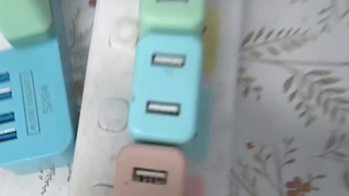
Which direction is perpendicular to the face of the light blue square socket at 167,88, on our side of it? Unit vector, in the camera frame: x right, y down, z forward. (0.07, -0.34, -0.94)
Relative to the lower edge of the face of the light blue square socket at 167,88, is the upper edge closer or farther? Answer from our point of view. Farther.
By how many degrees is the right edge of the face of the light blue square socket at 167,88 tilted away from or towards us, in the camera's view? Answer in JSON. {"direction": "away", "degrees": 3}
